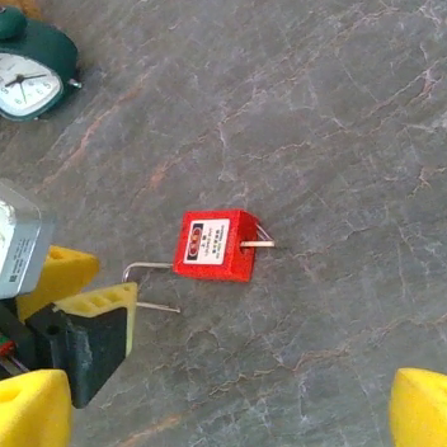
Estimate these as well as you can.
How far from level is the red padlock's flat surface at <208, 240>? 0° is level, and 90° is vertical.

1°.

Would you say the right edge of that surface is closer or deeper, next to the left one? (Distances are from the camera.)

Closer.

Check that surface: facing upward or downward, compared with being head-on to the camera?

Up.

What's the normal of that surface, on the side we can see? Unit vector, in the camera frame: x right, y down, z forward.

x=-0.58, y=-0.31, z=-0.75

